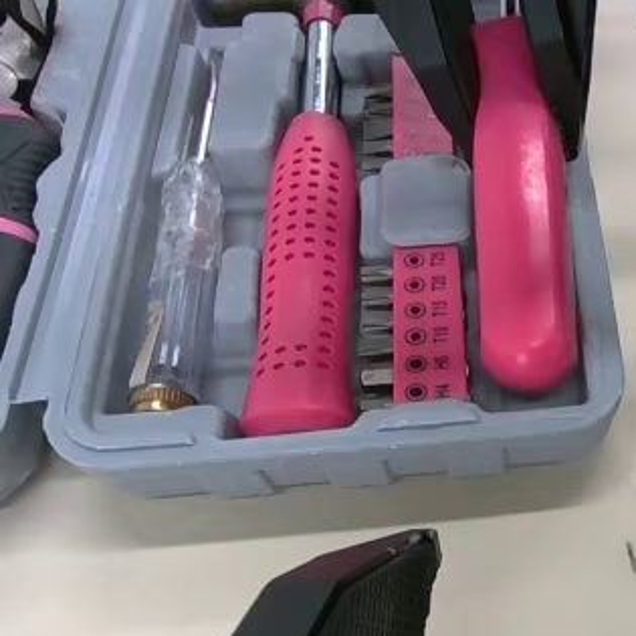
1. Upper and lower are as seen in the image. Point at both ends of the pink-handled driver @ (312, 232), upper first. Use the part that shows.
(327, 0) and (298, 439)
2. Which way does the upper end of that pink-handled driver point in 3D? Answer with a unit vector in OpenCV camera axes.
(0.06, -0.74, 0.67)
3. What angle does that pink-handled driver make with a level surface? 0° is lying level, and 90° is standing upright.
2°
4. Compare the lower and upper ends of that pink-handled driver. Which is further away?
upper
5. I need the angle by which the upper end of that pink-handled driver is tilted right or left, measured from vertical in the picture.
right by 4°
